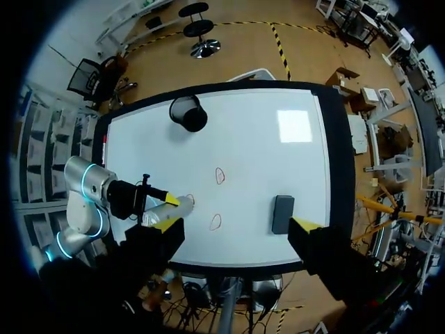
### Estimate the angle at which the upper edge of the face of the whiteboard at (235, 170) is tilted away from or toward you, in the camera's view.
2 deg away

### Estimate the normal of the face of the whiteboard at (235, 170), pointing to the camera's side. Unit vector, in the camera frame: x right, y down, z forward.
[-0.16, -0.06, -0.99]

